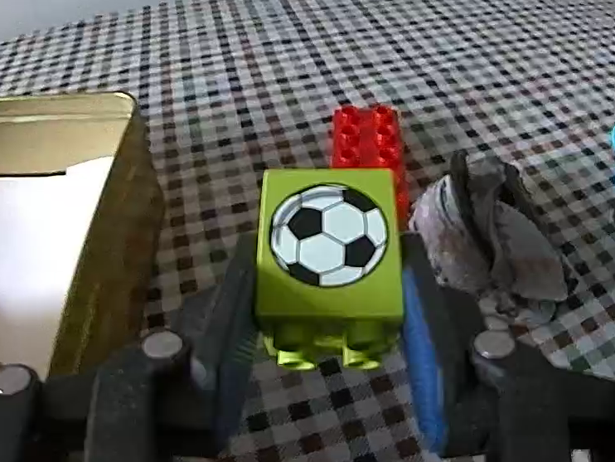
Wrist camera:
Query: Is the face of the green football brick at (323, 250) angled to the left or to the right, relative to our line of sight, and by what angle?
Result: left by 1 degree
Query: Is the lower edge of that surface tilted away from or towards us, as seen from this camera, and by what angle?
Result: towards by 24 degrees
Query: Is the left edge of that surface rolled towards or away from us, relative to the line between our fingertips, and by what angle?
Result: away by 1 degree
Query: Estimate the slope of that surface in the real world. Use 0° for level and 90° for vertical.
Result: 15 degrees
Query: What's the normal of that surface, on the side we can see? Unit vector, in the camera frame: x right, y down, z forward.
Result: [-0.04, -0.45, -0.89]
